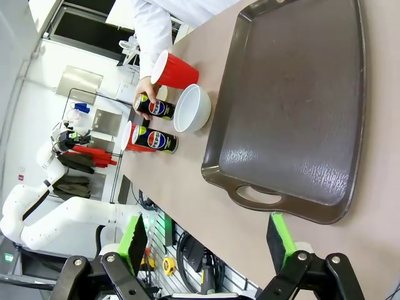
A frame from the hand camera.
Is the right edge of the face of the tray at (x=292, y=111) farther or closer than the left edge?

Closer

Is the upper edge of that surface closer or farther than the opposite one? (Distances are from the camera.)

Farther

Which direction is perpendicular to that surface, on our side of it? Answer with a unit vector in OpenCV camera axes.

(-0.83, -0.22, -0.52)

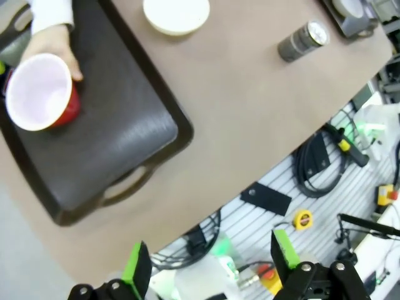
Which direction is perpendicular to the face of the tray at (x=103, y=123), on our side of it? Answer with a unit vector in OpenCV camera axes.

(0.26, 0.02, -0.97)

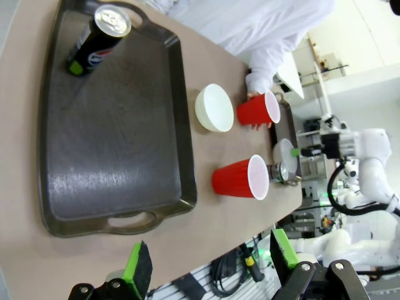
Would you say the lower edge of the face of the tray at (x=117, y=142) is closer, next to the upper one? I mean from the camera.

Yes

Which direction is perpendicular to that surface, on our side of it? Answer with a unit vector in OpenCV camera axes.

(0.76, -0.17, -0.62)

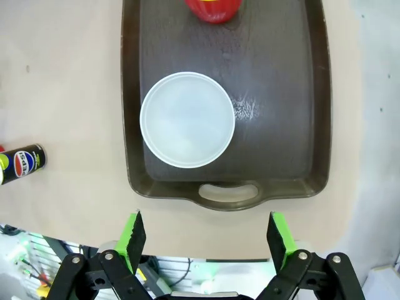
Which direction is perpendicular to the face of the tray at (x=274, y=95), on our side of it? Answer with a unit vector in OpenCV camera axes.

(-0.09, 0.18, -0.98)

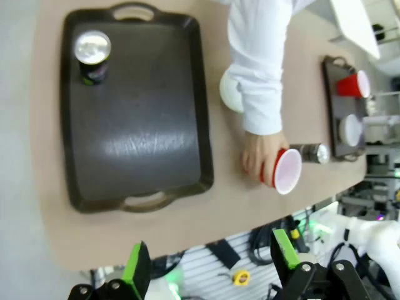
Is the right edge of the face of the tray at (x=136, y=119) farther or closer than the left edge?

Farther

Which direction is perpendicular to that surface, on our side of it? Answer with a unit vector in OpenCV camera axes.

(0.45, 0.02, -0.89)

